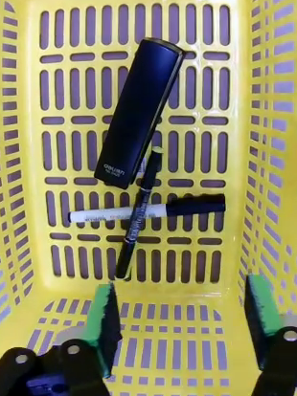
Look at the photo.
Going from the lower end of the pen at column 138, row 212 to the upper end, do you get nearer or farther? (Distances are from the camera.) nearer
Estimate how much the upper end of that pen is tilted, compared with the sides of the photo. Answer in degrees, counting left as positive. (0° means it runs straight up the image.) -17
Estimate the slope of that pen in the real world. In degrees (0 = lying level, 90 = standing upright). 0°
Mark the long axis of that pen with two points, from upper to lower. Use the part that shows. column 158, row 147 and column 119, row 278
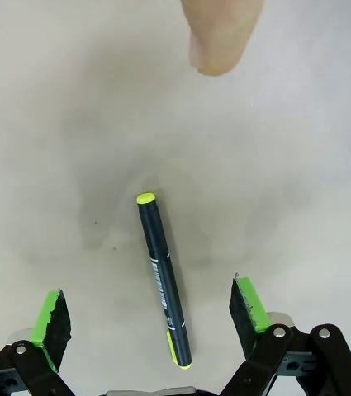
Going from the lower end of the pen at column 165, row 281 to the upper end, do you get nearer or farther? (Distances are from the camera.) nearer
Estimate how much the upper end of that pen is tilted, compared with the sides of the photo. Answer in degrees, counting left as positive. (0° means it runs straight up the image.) 13
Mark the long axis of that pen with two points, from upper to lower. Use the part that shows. column 144, row 193 and column 185, row 369
